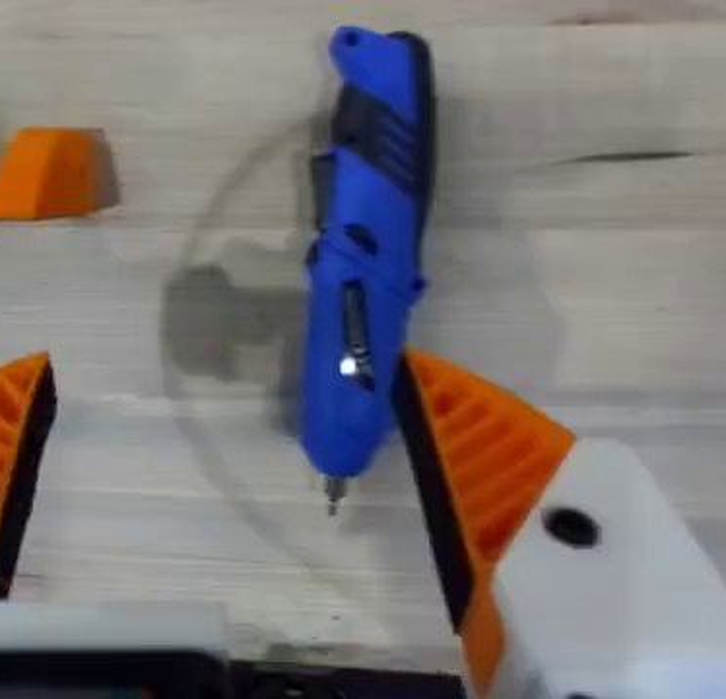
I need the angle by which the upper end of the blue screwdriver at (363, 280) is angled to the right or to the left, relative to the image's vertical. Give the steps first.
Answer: Ends: upper (393, 28); lower (335, 516)
Result: right by 7°
